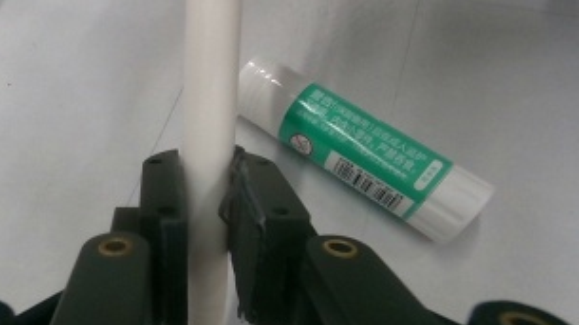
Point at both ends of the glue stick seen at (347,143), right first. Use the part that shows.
(470,221) and (239,74)

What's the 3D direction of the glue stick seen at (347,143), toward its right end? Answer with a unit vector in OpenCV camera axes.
[0.79, 0.57, -0.24]

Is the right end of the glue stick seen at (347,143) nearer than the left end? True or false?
true

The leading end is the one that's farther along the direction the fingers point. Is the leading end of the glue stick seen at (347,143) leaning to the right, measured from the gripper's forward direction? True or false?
false

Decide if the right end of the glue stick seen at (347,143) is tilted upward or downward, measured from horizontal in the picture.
downward

